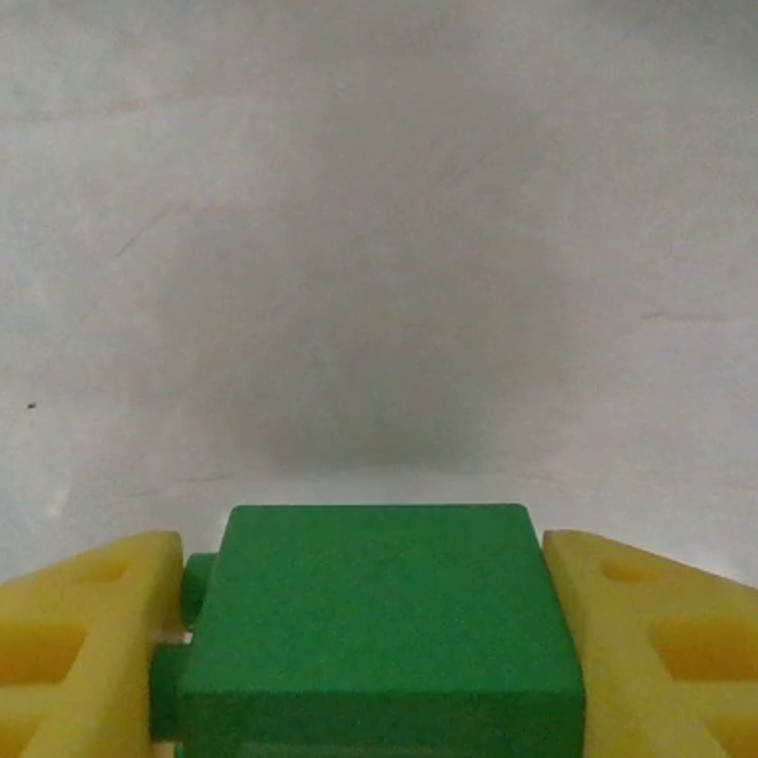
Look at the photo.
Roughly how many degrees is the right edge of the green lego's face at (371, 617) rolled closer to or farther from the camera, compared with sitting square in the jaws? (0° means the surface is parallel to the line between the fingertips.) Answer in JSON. {"direction": "closer", "degrees": 1}
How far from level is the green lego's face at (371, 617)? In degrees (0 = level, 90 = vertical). 85 degrees
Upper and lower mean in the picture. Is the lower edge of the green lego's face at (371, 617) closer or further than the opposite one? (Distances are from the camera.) Closer
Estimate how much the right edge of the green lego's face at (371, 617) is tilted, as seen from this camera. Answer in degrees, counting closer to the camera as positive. 1
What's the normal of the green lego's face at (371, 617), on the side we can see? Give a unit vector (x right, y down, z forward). (-0.01, -0.89, -0.46)
